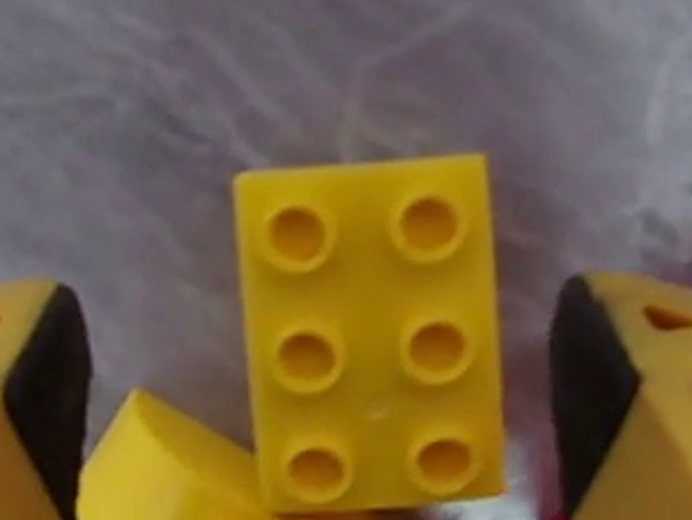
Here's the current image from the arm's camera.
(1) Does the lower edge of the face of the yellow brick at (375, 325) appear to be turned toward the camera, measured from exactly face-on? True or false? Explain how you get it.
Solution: Normal (right, down, forward): [-0.02, 0.13, -0.99]
Result: False.
